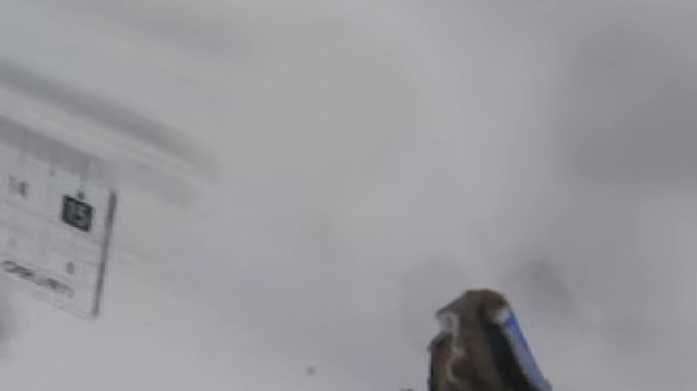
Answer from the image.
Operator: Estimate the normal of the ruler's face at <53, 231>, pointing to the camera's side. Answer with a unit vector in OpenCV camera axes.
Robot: x=-0.36, y=0.33, z=-0.87
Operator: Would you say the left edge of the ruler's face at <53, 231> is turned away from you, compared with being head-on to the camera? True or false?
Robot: True
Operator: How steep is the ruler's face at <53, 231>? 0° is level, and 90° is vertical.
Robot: 7 deg
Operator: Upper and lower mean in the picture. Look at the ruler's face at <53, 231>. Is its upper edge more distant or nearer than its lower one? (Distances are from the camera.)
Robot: Nearer
